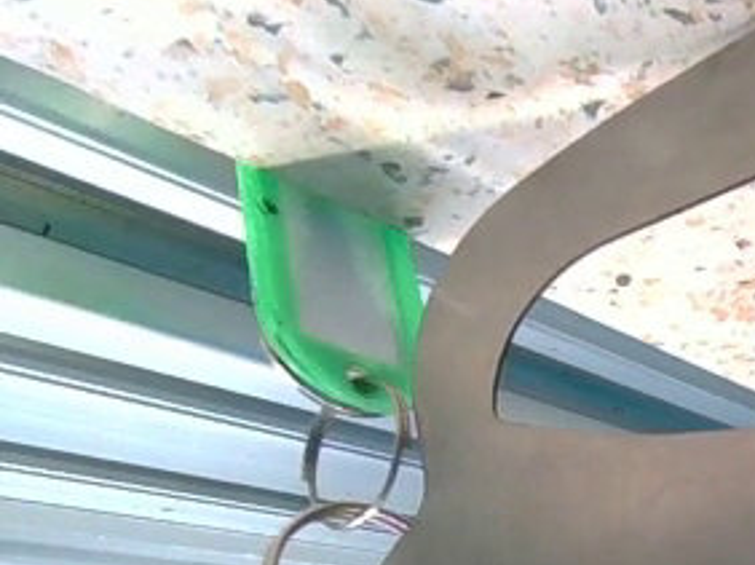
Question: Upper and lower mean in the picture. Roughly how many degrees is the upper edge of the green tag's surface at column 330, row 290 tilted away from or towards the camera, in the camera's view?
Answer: 14° away

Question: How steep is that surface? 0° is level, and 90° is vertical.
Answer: 73°

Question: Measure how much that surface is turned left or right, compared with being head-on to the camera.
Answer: 38° right

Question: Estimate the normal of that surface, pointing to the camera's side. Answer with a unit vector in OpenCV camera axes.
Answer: [0.64, -0.19, -0.74]

